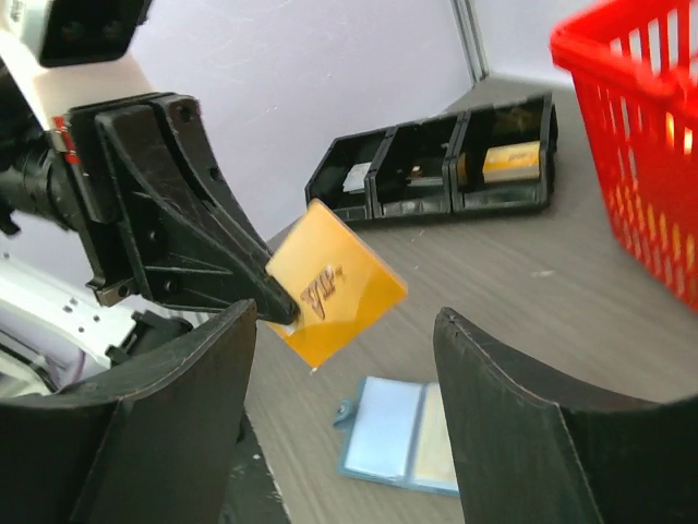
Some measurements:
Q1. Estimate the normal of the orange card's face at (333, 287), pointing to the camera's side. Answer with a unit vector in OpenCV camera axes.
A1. [-0.46, 0.41, -0.79]

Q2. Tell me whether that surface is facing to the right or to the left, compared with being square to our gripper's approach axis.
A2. Left

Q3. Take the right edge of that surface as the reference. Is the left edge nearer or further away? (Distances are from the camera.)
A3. Further away

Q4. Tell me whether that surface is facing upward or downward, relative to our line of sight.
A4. Down

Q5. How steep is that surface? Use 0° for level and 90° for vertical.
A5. 66 degrees

